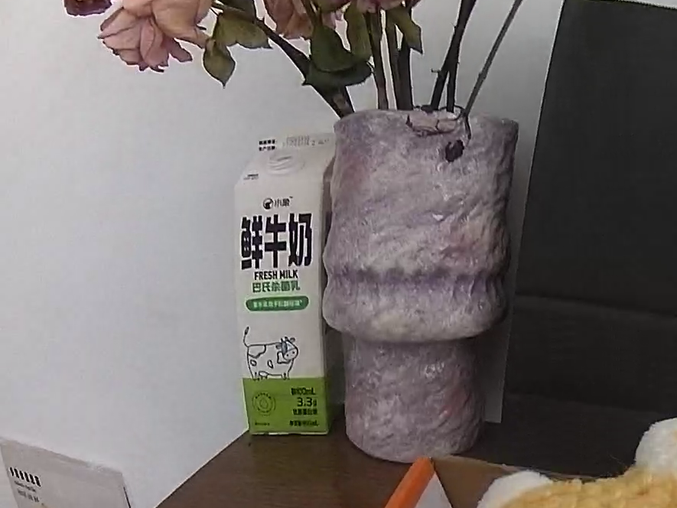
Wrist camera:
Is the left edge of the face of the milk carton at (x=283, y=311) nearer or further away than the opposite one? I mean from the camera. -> Further away
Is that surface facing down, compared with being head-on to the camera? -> Yes
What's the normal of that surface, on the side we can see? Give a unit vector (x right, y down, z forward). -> x=-0.24, y=0.12, z=-0.96
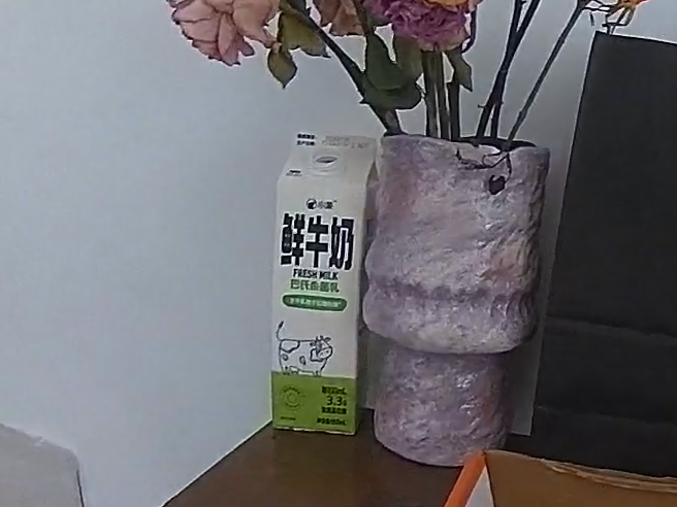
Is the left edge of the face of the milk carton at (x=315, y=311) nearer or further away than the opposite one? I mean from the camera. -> Further away
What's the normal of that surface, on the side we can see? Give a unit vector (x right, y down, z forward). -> x=-0.20, y=0.15, z=-0.97
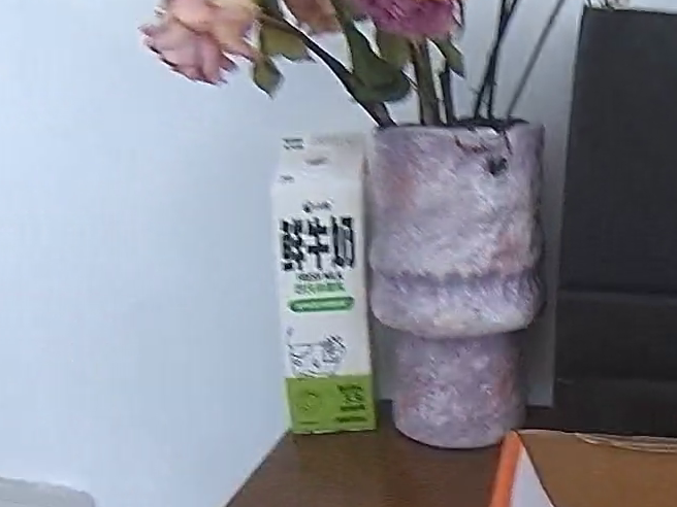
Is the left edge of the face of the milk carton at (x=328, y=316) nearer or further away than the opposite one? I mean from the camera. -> Further away
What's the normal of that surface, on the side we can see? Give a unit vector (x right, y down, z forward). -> x=-0.13, y=0.20, z=-0.97
